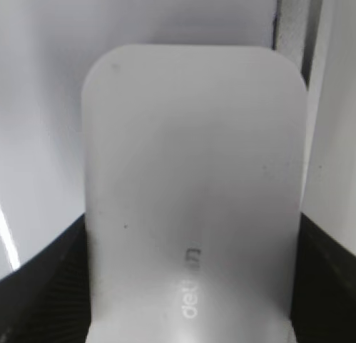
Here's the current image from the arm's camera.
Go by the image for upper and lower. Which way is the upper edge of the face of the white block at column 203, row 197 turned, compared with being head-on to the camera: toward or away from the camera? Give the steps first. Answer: Normal (right, down, forward): [-0.03, 0.19, -0.98]
Result: toward the camera
